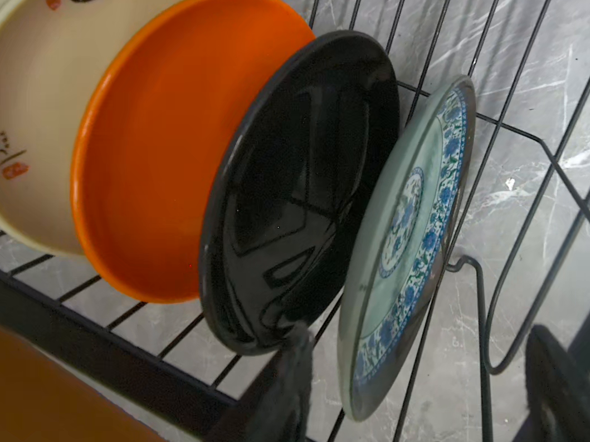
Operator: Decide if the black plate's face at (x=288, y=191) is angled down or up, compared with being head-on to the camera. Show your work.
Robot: Normal (right, down, forward): x=0.79, y=0.35, z=-0.51
Result: down
